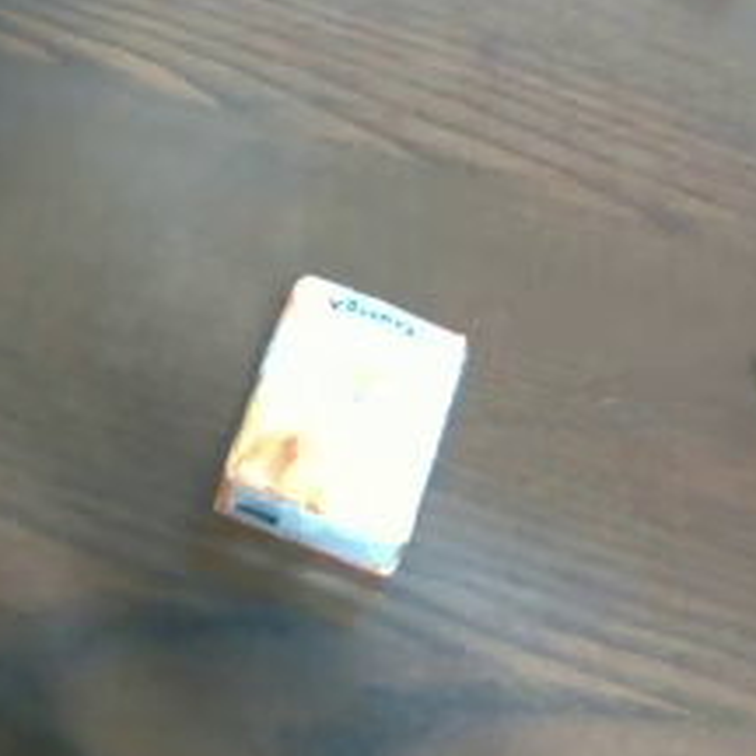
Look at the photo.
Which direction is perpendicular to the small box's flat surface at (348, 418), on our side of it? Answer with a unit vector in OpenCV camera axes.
(0.24, -0.46, -0.86)

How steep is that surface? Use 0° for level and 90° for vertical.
4 degrees

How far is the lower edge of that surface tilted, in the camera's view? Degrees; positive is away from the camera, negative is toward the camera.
-26

